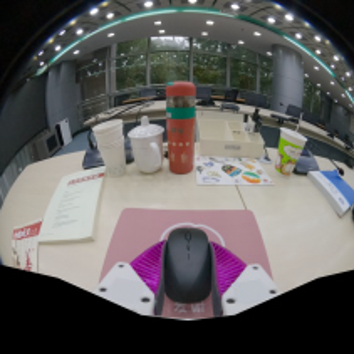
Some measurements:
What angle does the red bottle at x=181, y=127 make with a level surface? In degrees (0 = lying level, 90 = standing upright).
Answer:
86°.
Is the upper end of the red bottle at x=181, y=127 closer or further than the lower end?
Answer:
Closer.
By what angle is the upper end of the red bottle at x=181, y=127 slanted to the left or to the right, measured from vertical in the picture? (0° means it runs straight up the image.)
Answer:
1° to the left.
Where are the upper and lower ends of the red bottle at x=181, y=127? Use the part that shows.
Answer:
x=180, y=82 and x=182, y=173
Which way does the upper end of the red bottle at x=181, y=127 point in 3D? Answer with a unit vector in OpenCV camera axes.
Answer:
x=-0.04, y=-0.85, z=-0.52
